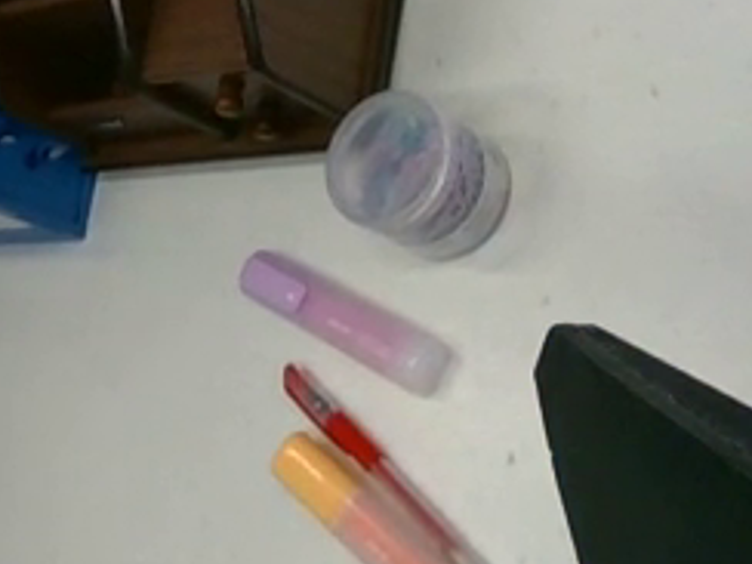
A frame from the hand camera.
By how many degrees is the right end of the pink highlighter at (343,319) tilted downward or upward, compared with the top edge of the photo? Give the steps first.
Ends: right (444,377); left (244,264)
Result: down by 30°
